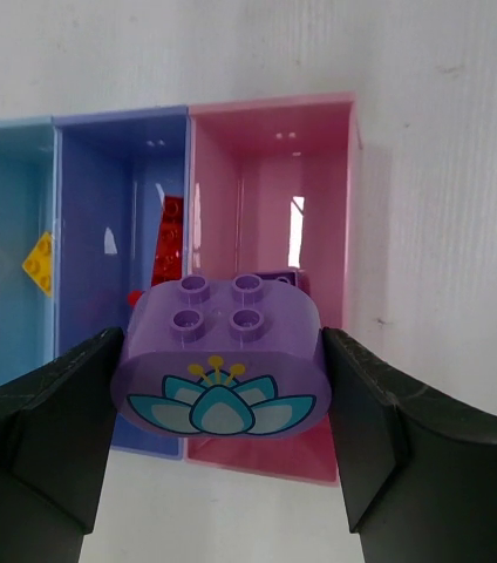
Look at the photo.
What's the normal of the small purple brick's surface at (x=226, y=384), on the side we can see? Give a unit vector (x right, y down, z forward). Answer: [0.00, 0.57, -0.82]
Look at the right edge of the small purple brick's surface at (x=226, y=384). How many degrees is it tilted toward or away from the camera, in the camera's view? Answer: 3 degrees toward
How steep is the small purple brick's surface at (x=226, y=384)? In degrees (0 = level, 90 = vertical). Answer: 37 degrees
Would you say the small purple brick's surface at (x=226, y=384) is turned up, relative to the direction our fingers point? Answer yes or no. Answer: Yes
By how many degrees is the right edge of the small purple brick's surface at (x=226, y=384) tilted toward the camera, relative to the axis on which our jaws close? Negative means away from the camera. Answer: 1
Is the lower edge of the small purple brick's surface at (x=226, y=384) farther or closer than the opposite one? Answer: Farther
